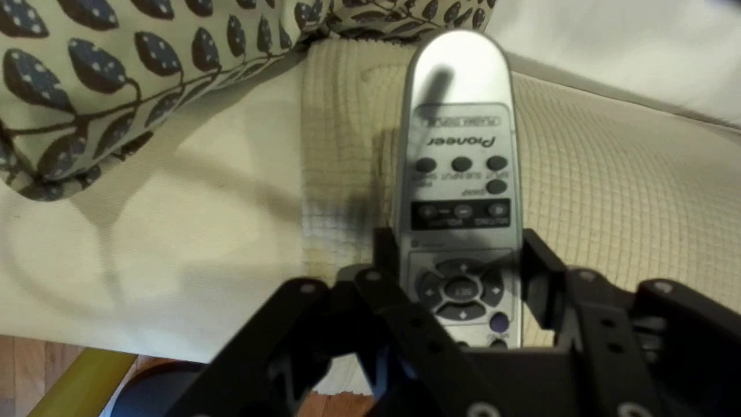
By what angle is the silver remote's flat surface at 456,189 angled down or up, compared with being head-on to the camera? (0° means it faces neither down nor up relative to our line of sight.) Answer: down by 3 deg
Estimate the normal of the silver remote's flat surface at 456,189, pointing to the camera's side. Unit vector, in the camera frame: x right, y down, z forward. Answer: [0.03, 0.09, -1.00]
